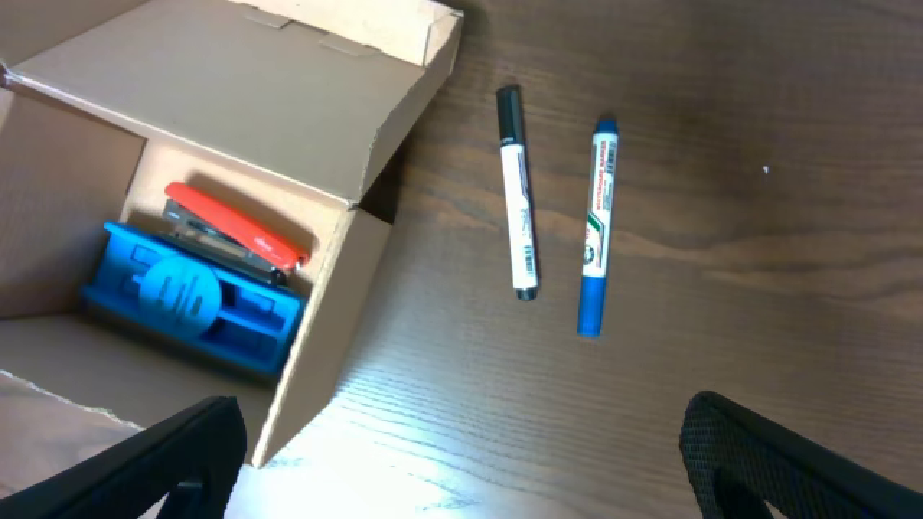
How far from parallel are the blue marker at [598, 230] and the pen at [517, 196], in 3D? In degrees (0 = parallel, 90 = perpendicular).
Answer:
10°
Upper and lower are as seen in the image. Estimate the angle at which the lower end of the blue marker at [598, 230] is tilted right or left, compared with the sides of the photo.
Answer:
Left by 5°
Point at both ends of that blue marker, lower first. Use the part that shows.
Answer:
[589, 337] and [606, 120]
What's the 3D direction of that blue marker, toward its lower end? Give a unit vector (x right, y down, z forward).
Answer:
x=-0.08, y=1.00, z=0.00
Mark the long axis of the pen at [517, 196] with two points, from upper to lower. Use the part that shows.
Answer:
[506, 86] and [527, 300]
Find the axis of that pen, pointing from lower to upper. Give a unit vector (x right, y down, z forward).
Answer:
x=-0.09, y=-0.99, z=0.04
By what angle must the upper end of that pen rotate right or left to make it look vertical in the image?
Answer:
Turn it right by 6°
